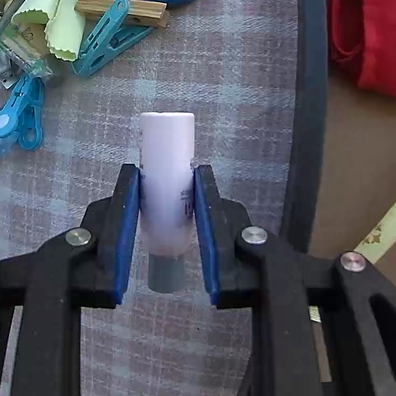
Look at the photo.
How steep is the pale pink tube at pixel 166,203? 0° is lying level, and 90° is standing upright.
11°
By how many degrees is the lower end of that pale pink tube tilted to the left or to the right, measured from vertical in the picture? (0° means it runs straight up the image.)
0°
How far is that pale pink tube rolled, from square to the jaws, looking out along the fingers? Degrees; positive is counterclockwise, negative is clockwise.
0
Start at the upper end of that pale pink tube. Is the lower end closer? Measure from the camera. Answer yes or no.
No
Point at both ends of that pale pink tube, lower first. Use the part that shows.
166,293 and 166,112
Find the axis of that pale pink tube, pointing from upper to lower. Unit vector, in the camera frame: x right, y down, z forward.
(-0.02, 0.94, 0.33)
